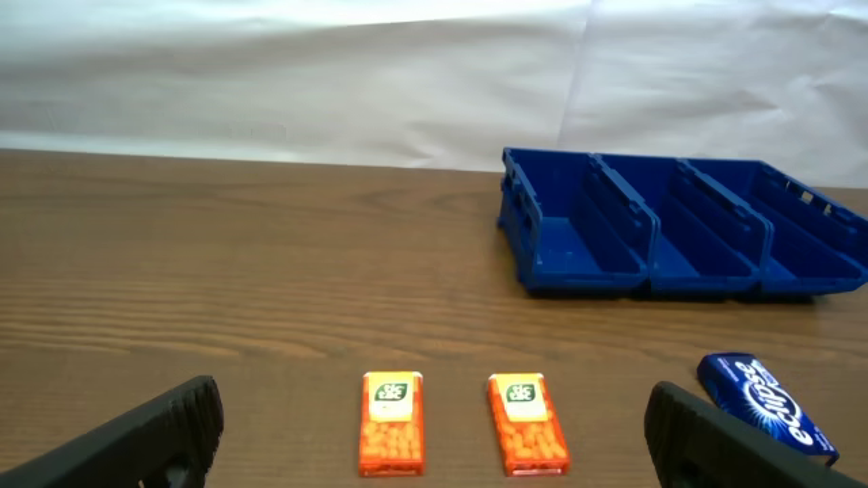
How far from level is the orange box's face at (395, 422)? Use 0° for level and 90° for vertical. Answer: 2 deg
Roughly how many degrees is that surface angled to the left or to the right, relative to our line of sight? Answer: Right by 1 deg
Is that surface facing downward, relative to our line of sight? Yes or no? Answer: No
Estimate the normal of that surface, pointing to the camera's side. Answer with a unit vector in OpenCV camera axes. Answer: (0.07, -0.82, -0.57)
